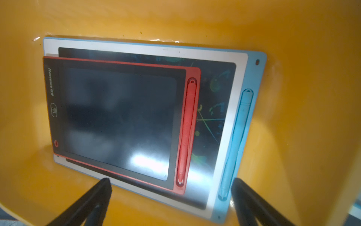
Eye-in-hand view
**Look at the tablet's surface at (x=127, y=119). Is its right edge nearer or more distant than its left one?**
nearer

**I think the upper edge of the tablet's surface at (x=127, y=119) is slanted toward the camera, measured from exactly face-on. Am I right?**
yes

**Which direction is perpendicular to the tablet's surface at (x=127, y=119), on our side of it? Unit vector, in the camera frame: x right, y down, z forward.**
[-0.18, 0.22, -0.96]

